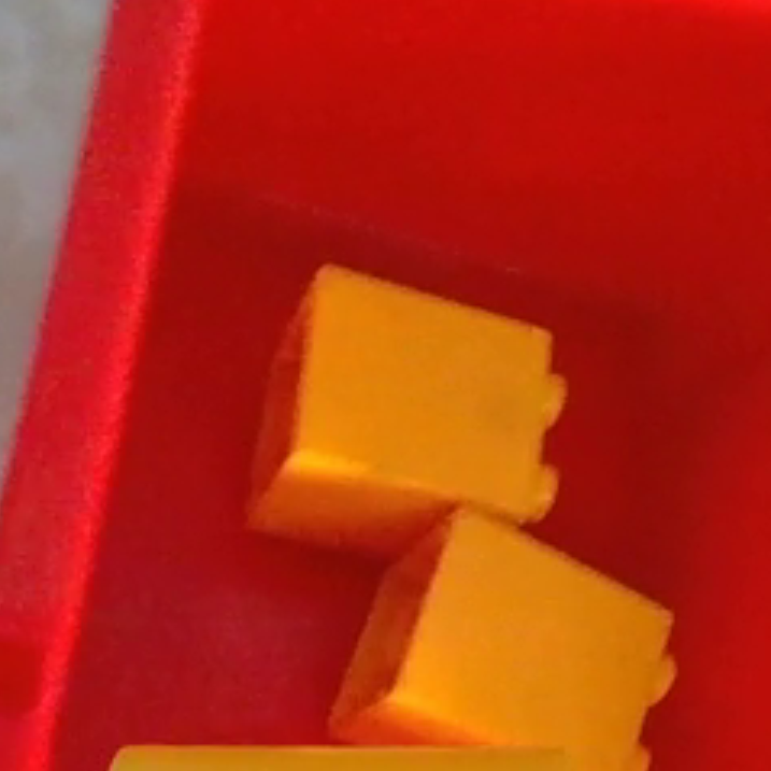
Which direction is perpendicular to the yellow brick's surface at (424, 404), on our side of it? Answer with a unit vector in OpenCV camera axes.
[0.31, -0.42, -0.85]
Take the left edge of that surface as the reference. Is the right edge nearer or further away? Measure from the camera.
further away
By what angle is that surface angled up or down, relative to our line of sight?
up by 26 degrees
